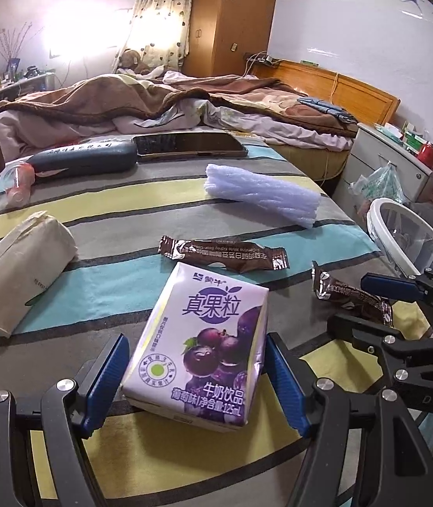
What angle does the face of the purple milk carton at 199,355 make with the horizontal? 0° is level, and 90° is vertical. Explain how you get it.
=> Normal (right, down, forward): [0.20, -0.69, -0.70]
Up: [0.15, -0.69, -0.71]
Result: 2 deg.
